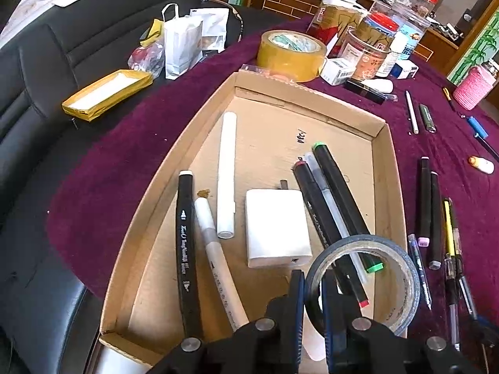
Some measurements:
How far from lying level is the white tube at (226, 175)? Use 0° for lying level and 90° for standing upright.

1 deg

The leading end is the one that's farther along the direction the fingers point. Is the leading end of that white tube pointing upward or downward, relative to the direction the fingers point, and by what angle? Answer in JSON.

{"direction": "up", "degrees": 48}

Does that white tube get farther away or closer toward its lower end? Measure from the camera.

Closer

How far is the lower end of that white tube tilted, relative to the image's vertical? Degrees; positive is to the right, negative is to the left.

-2

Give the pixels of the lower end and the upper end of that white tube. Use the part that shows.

(226, 238) and (230, 111)

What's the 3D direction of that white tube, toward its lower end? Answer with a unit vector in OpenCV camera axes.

x=0.03, y=0.83, z=-0.55

